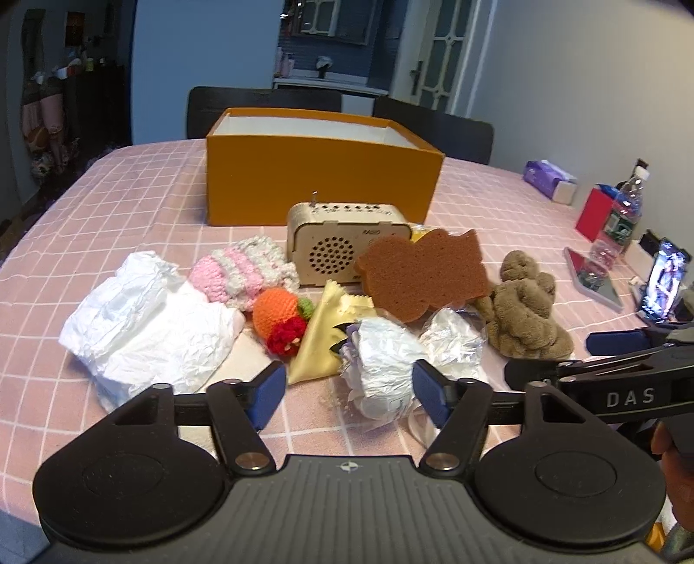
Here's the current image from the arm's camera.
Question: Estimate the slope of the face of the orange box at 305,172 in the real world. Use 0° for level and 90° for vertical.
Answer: 90 deg

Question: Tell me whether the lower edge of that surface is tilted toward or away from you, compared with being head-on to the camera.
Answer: Away from me

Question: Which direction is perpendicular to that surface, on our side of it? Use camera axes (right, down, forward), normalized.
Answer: [0.21, 0.64, -0.74]

